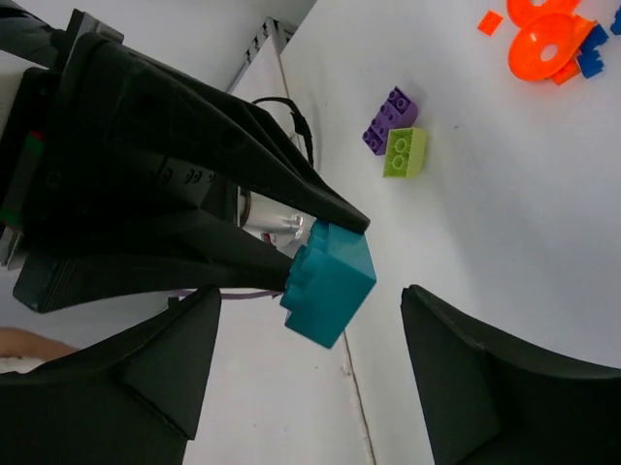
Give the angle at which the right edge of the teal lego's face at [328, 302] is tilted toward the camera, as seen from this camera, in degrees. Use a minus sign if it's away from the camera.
4
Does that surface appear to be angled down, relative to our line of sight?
Yes.
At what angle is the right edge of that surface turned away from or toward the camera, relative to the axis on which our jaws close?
6 degrees toward.
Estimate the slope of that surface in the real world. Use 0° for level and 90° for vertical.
50 degrees.
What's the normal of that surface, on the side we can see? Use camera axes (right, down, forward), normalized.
(-0.11, 0.26, -0.96)
